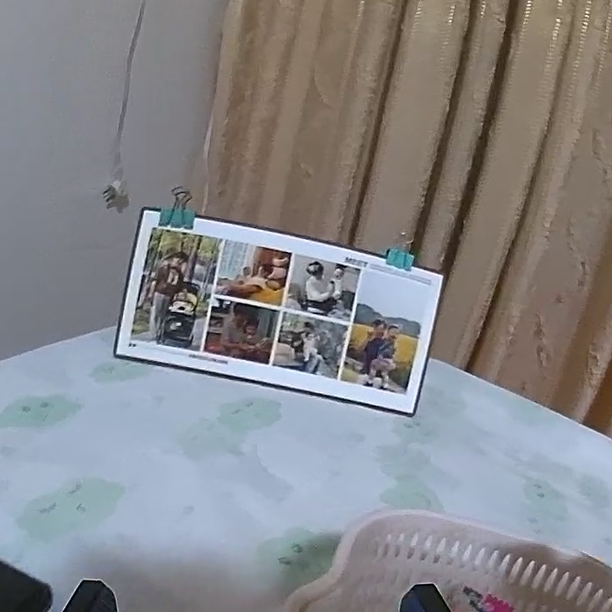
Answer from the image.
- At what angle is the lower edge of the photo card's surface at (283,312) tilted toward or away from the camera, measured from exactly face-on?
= 1 degree toward
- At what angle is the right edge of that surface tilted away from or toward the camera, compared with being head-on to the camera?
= 5 degrees away
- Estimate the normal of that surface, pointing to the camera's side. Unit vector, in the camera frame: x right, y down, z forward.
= x=0.12, y=-0.04, z=-0.99
